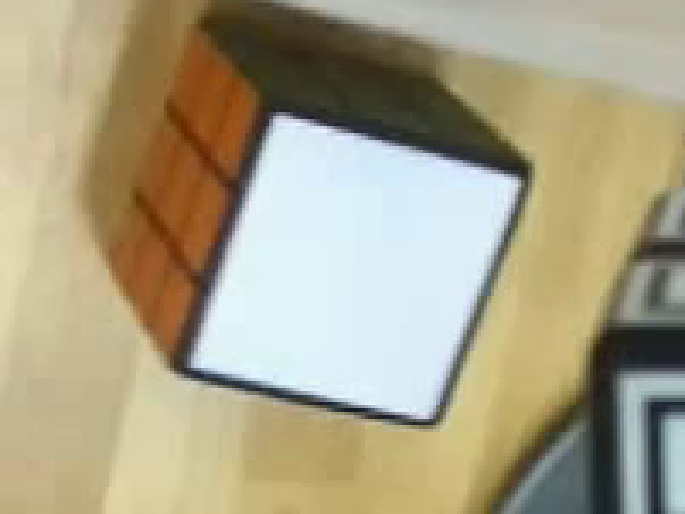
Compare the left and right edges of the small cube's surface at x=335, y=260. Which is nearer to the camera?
The left edge
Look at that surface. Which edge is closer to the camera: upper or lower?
The upper edge
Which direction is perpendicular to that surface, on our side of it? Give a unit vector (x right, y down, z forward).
[0.27, 0.34, -0.90]
